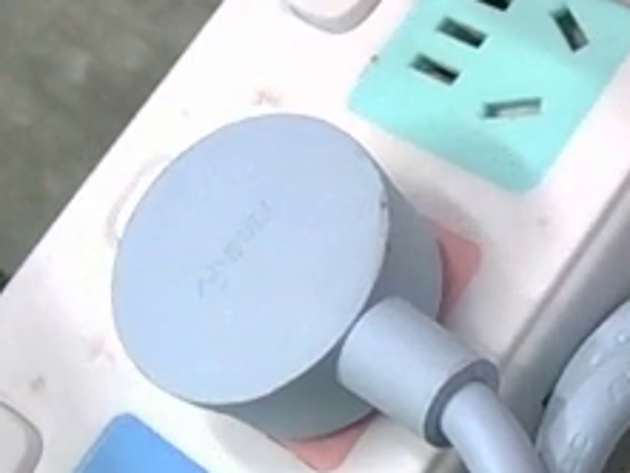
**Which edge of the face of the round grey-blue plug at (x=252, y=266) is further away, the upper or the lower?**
The upper edge

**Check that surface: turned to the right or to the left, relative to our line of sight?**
To the left

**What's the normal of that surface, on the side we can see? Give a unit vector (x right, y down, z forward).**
[-0.42, -0.39, -0.82]

